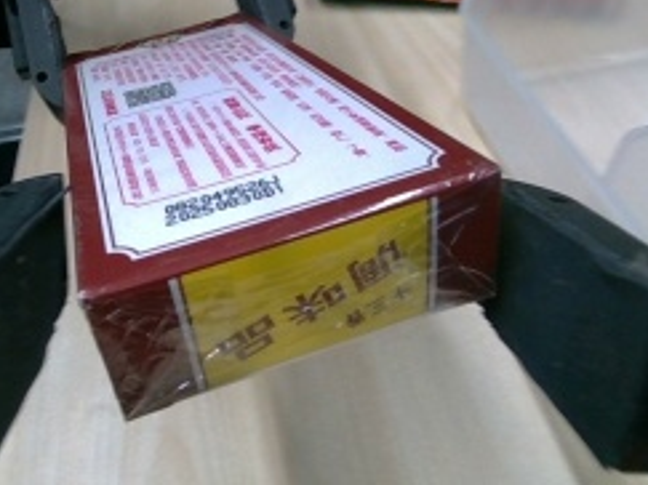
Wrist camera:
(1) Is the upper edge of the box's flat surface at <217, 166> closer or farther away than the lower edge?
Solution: Farther away.
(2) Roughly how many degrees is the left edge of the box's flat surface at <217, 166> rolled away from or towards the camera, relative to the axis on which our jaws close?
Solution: 9 deg away.
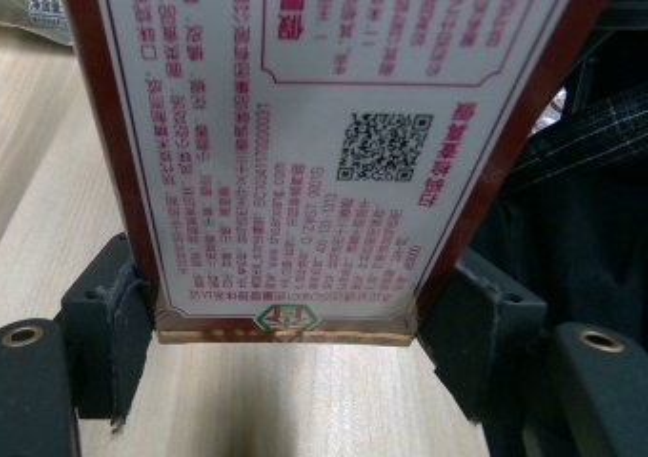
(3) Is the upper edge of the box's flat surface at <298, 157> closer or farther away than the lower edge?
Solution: Closer.
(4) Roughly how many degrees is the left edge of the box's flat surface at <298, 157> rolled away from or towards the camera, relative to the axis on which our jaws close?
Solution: 1 deg away.
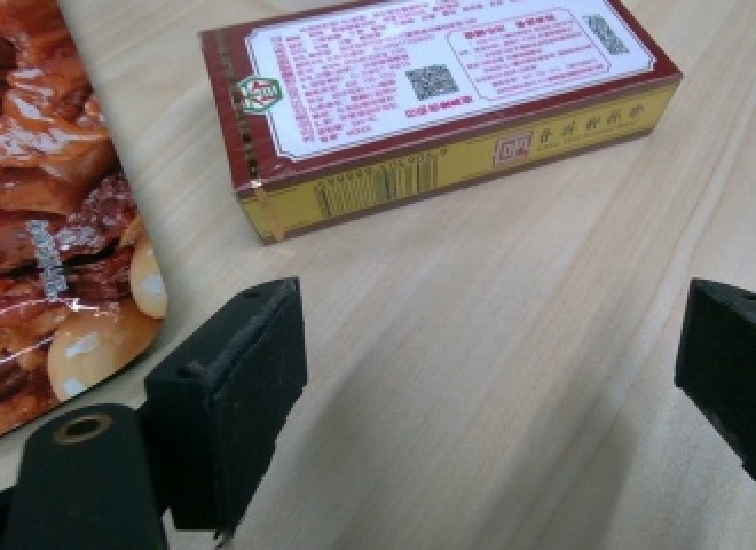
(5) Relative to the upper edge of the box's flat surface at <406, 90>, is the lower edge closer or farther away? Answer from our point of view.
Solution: Closer.
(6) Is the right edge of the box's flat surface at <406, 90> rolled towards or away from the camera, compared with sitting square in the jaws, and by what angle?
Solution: 2 deg away.
